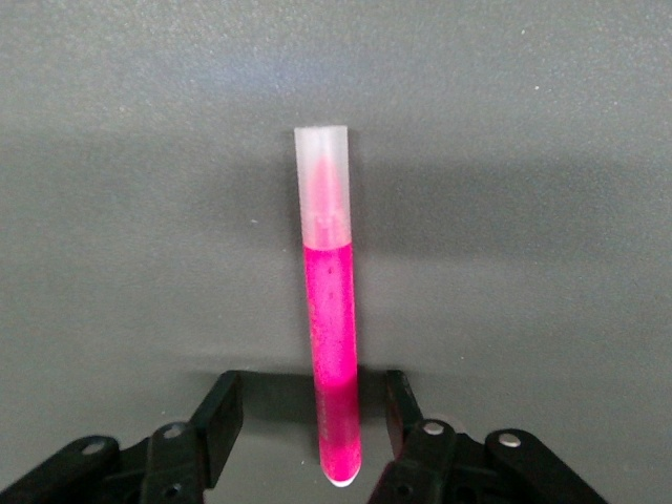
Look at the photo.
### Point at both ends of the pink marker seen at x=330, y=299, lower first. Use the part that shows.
x=340, y=486 and x=321, y=127

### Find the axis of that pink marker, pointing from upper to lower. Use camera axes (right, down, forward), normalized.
x=0.05, y=0.96, z=0.28

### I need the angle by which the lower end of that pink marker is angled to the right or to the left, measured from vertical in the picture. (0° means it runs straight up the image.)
3° to the right

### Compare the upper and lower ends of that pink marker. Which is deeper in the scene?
The lower end

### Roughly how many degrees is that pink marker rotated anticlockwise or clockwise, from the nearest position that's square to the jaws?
1° anticlockwise

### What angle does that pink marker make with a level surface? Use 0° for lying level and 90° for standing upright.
2°

